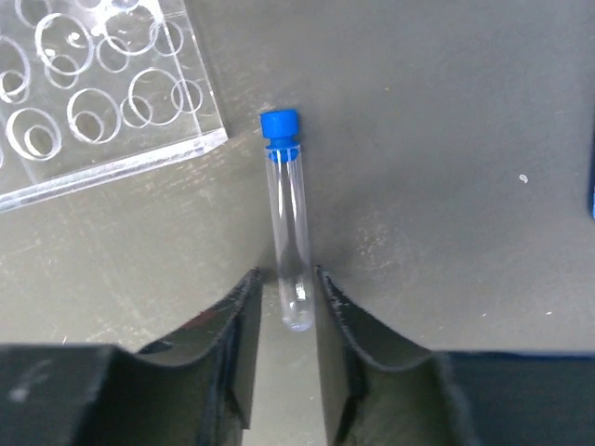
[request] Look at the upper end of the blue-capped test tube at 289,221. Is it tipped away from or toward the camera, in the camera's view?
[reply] Toward
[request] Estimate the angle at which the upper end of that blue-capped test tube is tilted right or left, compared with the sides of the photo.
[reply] 5° left
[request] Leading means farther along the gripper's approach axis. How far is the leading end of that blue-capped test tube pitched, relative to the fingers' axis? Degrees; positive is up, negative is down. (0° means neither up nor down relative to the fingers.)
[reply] 61
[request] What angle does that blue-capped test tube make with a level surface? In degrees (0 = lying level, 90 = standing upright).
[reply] 1°
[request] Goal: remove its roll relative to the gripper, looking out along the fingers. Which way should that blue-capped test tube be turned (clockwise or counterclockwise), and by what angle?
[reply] Turn it 5° clockwise
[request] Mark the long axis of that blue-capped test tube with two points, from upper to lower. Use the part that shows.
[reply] 279,110 and 298,330
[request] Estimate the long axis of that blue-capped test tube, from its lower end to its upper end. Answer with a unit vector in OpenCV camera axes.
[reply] [-0.07, -0.93, -0.35]
